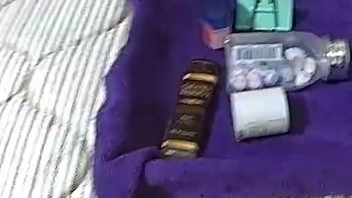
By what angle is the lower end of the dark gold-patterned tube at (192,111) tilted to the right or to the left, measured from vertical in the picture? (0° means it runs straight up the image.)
14 deg to the left

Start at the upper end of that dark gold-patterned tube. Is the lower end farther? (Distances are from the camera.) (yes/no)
no

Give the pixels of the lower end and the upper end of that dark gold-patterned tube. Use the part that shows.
(179,162) and (205,60)

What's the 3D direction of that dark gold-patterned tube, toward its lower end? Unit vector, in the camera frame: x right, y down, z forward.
(-0.22, 0.77, -0.59)

